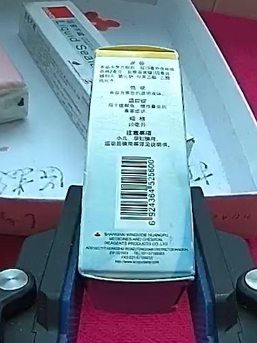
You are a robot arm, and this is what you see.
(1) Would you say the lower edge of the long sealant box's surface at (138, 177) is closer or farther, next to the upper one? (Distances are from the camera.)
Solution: Closer
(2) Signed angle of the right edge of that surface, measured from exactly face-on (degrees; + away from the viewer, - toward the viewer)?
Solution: 3
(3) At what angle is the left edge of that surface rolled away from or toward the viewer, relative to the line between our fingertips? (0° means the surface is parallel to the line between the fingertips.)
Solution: 1 degree toward
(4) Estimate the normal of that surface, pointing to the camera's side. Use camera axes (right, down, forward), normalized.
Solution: [0.03, -0.48, -0.88]
